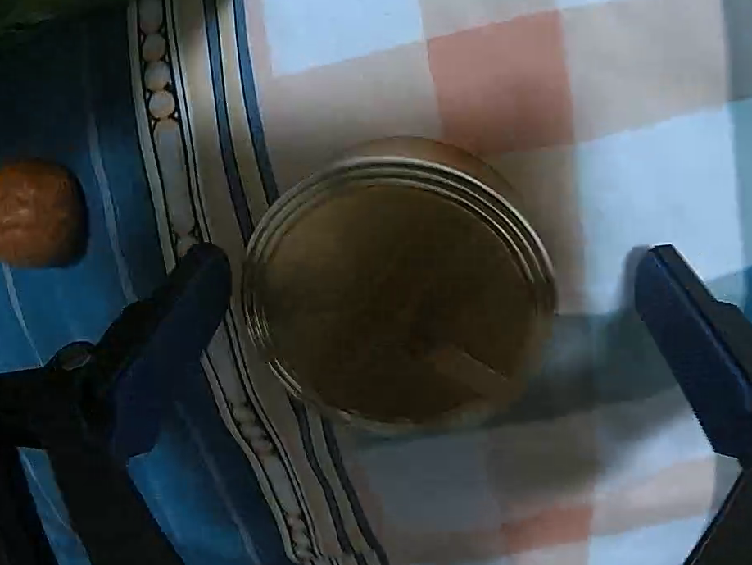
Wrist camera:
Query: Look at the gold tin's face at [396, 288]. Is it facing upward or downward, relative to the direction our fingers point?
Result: up
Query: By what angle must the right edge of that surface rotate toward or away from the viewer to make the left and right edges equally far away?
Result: turn it 6 deg away from the viewer
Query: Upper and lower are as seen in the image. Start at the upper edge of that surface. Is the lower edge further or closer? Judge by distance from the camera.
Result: further
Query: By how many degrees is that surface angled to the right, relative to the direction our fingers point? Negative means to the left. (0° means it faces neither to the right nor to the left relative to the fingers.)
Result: -2
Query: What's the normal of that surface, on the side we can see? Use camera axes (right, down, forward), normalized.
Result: [-0.14, 0.38, -0.91]
